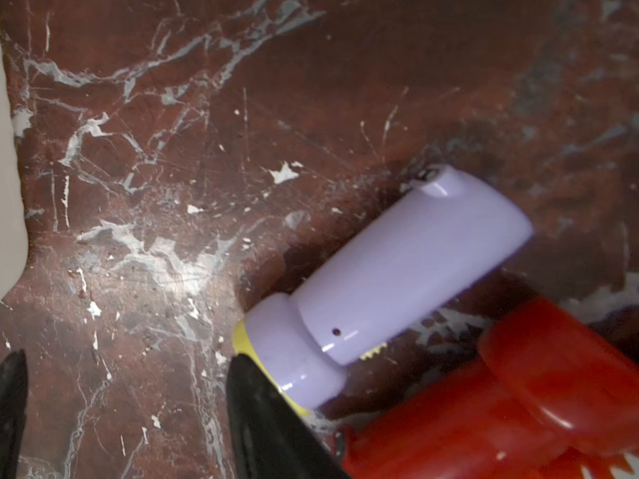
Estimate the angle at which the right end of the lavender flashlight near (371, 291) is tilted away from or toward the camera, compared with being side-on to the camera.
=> 3 degrees toward
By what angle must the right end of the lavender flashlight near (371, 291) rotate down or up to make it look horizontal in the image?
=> turn it 37 degrees down
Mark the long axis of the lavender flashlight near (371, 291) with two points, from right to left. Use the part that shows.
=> (500, 193) and (264, 373)
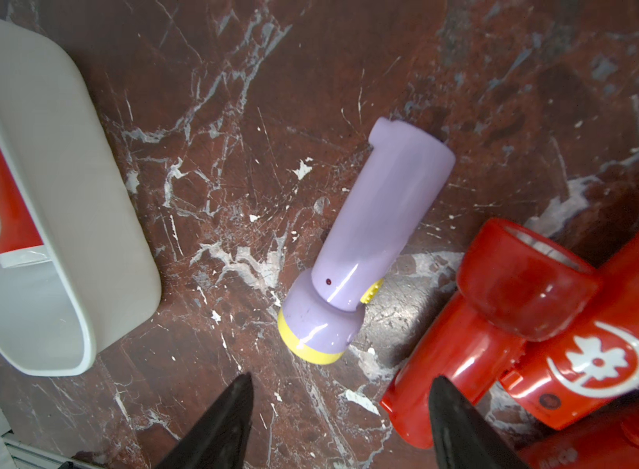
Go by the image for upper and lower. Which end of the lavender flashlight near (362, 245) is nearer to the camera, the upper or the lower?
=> upper
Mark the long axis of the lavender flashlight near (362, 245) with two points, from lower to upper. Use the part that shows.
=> (299, 357) and (425, 132)
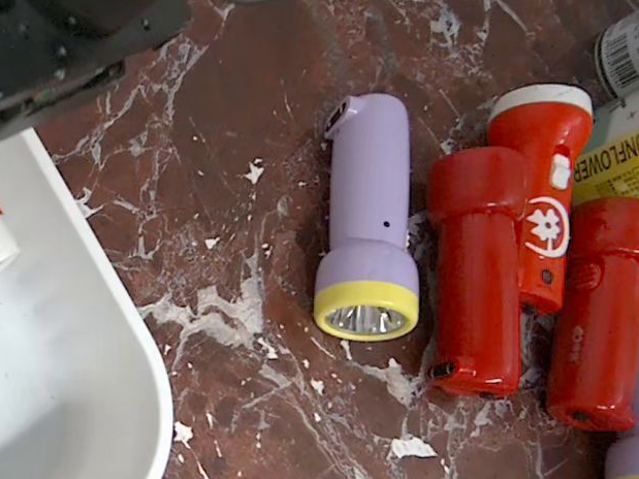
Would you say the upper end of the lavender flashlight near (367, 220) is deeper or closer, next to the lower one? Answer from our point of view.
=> deeper
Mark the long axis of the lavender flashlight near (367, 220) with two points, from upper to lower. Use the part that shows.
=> (373, 94) and (362, 340)
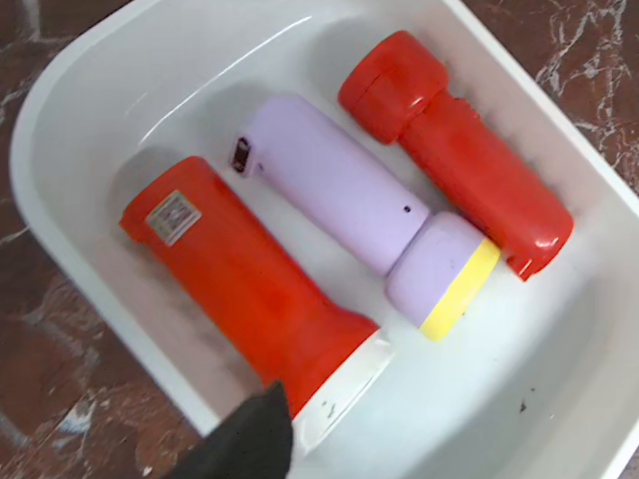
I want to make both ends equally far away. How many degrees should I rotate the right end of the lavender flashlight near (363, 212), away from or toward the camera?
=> turn it 13 degrees away from the camera
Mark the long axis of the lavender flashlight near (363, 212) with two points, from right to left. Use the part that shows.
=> (469, 305) and (252, 115)
